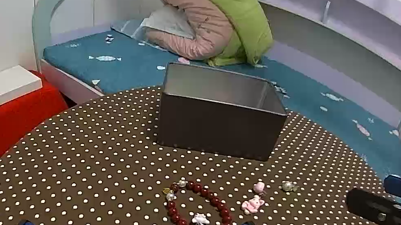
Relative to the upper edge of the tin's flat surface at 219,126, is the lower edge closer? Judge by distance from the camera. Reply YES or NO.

NO

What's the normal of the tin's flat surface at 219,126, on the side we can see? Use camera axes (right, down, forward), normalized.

(0.03, 0.52, -0.85)

